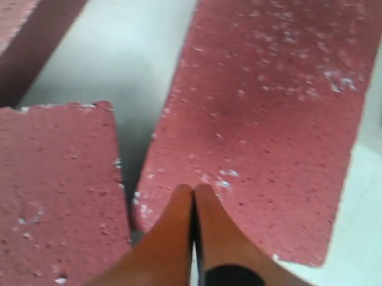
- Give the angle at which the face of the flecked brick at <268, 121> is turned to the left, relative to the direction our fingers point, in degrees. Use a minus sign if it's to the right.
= -3
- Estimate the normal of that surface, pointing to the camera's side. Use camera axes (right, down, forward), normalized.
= x=0.04, y=-0.05, z=-1.00
